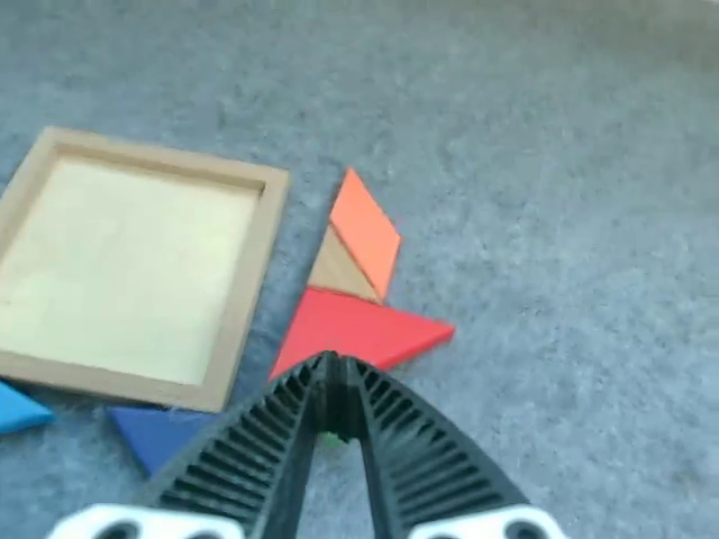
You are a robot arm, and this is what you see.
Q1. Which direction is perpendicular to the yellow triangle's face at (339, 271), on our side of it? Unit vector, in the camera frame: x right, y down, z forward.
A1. (0.09, -0.48, -0.87)

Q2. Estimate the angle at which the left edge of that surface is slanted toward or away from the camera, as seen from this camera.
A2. 4° toward

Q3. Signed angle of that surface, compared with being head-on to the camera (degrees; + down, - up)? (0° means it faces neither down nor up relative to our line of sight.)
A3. -28

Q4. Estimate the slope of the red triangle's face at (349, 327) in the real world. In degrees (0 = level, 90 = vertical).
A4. 4°

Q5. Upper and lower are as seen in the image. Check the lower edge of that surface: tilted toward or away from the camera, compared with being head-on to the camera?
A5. toward

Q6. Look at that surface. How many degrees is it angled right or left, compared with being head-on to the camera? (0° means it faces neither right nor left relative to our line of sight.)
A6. 3° right

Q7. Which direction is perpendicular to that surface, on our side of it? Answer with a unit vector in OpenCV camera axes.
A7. (0.07, -0.54, -0.84)

